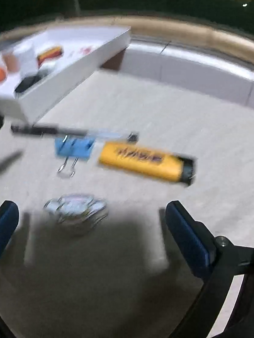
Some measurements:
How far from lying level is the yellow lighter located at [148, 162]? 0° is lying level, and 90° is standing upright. 0°
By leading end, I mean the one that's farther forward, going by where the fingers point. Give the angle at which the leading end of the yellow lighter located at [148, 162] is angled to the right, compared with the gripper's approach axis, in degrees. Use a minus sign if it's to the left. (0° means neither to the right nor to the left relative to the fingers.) -64
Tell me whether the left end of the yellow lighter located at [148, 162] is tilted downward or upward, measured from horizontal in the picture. upward
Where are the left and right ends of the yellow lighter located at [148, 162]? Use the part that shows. [101, 150] and [195, 173]
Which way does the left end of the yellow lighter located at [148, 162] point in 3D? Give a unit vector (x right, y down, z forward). (-0.95, -0.25, 0.19)
